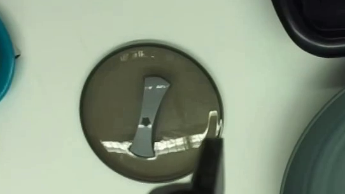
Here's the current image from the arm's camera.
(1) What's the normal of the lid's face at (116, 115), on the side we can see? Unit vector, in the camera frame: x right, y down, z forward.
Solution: x=-0.21, y=0.23, z=-0.95
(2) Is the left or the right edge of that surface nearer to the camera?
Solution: The right edge
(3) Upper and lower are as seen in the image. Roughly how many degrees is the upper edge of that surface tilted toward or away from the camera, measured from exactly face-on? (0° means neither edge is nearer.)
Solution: 16 deg toward the camera
